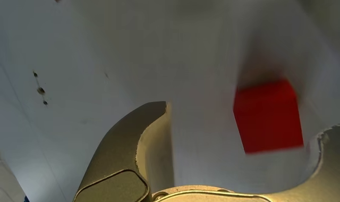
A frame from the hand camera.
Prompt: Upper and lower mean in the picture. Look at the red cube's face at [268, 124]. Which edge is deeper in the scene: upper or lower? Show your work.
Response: Normal (right, down, forward): (-0.31, 0.32, -0.89)
Result: lower

